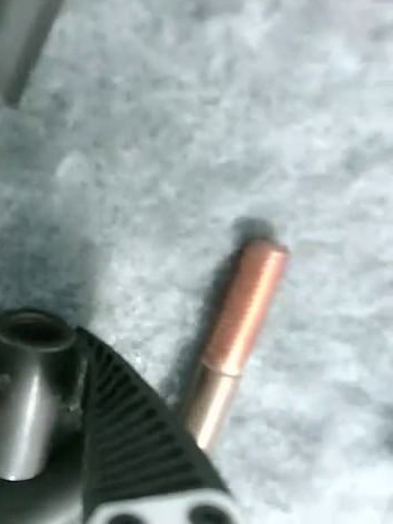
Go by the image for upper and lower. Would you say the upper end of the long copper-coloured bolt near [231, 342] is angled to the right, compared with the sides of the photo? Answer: Yes.
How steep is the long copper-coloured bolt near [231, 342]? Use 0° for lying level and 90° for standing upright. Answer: 2°.
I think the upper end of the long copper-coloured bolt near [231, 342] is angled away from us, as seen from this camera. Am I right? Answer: No.
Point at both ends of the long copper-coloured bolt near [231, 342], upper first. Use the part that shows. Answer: [270, 241] and [192, 444]
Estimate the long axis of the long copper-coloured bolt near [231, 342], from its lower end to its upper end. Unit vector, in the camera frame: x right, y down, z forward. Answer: x=0.30, y=-0.92, z=-0.26
